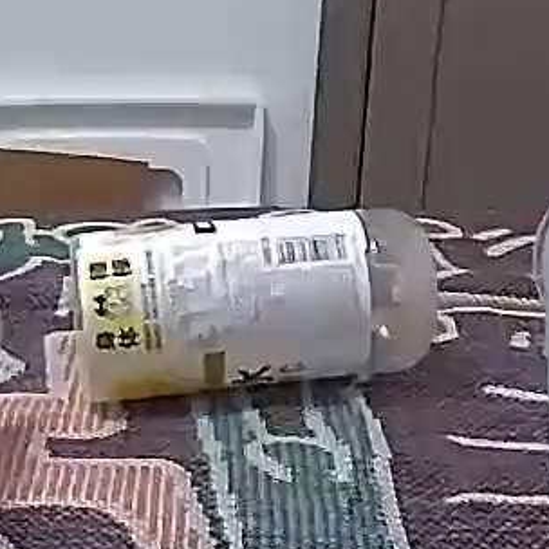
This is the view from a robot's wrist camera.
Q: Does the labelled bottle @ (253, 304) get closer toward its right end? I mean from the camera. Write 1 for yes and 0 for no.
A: 0
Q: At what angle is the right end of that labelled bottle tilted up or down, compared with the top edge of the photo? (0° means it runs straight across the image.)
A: Up by 6 deg.
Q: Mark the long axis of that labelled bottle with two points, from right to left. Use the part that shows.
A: (438, 287) and (68, 324)
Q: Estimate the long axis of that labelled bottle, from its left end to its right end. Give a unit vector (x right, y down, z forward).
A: (0.98, -0.08, 0.19)
